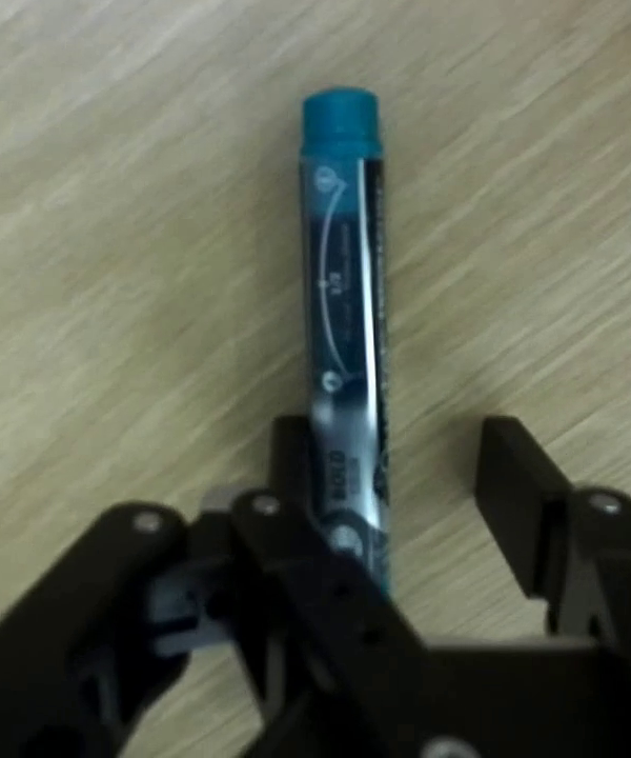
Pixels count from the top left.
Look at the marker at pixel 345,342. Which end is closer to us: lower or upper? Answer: upper
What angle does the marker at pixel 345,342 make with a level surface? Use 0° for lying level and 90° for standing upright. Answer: 6 degrees
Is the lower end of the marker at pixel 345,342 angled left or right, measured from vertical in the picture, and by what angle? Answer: right by 1 degree
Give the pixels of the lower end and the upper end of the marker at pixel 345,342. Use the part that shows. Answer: 349,588 and 341,88
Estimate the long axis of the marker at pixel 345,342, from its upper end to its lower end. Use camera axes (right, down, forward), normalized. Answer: x=0.02, y=0.98, z=0.18
